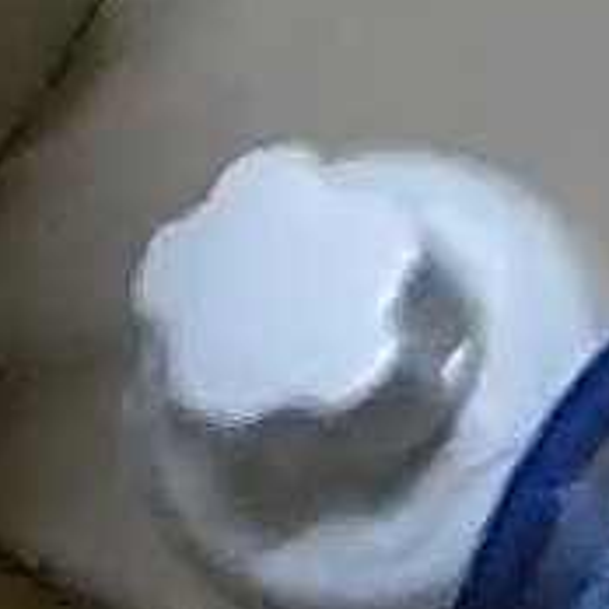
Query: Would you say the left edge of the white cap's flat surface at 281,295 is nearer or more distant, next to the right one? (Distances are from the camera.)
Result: more distant
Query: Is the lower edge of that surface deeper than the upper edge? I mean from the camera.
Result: no
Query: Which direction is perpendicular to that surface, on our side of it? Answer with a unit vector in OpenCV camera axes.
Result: x=-0.27, y=-0.41, z=-0.87
